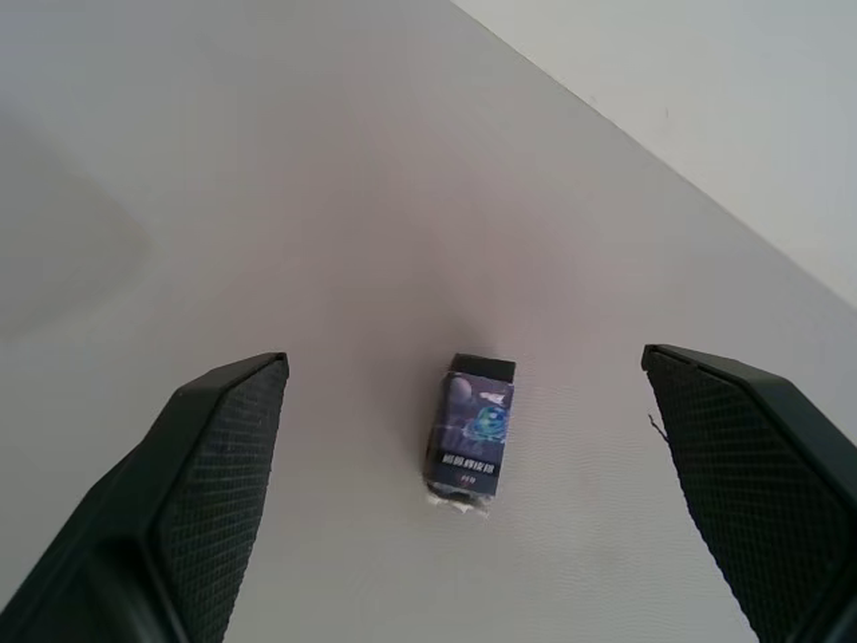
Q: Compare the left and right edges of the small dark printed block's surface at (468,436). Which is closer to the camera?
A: left
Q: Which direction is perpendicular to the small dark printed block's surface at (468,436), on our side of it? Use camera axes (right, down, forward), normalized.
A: [0.08, -0.29, -0.95]
